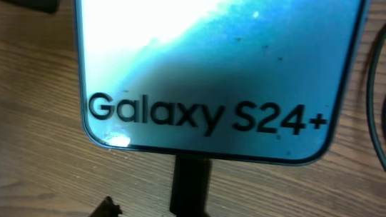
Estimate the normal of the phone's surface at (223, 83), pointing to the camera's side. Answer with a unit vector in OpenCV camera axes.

x=-0.01, y=0.21, z=-0.98

